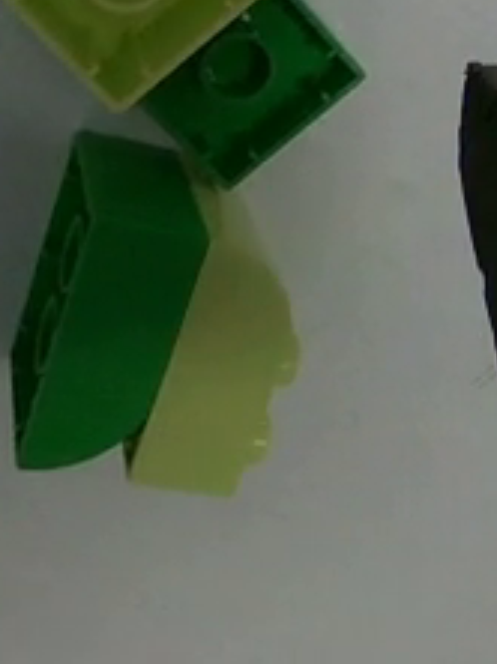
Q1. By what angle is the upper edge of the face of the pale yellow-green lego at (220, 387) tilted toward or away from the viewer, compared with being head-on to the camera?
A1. 37 degrees toward

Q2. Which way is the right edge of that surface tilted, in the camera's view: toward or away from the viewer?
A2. away

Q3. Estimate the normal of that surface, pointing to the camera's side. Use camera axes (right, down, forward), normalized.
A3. [0.26, 0.55, -0.79]

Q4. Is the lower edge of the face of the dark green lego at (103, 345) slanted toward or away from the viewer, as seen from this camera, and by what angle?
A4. 34 degrees away

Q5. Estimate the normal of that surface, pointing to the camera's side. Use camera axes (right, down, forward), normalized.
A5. [0.17, 0.55, -0.82]

